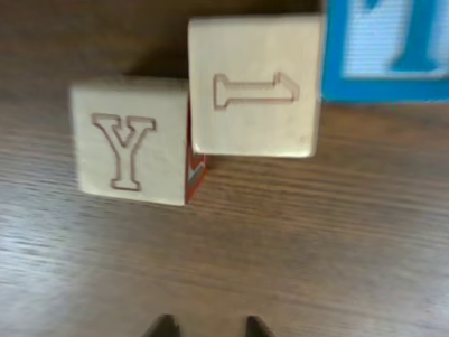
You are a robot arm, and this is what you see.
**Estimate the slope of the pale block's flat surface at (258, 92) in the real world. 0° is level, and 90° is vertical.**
5°

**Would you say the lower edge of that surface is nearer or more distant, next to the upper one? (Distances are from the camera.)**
more distant

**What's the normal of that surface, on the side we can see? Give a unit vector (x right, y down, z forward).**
(-0.16, 0.35, -0.92)

